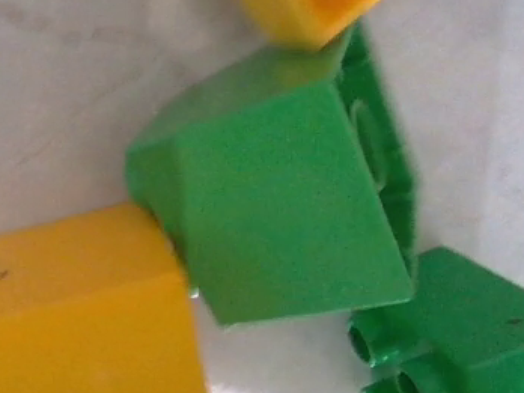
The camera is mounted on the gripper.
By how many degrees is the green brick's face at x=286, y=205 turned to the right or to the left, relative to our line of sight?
5 deg left
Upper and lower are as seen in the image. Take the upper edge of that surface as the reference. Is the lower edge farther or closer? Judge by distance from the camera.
Farther
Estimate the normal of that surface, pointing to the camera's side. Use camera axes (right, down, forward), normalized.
(-0.12, 0.43, -0.90)
